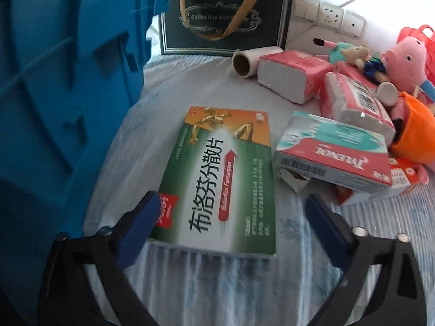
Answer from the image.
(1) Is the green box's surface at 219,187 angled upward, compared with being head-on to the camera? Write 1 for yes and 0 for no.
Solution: 1
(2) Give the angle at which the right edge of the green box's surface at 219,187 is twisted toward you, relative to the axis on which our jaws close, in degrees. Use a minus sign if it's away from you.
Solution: -2
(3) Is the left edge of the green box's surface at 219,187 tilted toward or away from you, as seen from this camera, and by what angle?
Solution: 0°.
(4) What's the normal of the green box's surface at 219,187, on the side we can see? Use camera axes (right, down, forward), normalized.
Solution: (-0.01, -0.60, -0.80)
